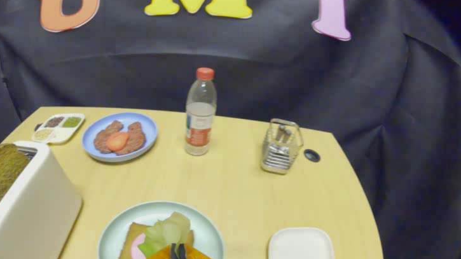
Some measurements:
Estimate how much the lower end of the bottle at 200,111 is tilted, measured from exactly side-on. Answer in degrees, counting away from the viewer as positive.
24
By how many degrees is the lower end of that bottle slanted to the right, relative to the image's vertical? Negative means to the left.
-8
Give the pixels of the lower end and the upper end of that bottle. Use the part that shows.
194,155 and 206,67
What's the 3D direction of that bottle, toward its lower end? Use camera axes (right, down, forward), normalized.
[-0.20, 0.87, 0.45]
